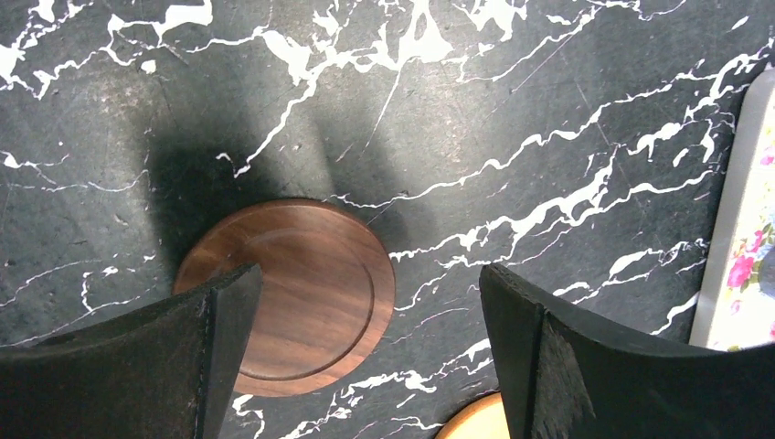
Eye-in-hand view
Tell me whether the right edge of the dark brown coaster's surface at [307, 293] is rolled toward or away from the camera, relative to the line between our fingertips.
Away from the camera
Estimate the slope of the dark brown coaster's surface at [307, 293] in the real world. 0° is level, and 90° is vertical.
1°
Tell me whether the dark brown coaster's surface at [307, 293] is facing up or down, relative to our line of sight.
Down
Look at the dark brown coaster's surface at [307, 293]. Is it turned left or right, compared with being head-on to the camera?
Right
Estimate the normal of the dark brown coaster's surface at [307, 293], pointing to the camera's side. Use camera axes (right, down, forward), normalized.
[0.32, 0.32, -0.89]
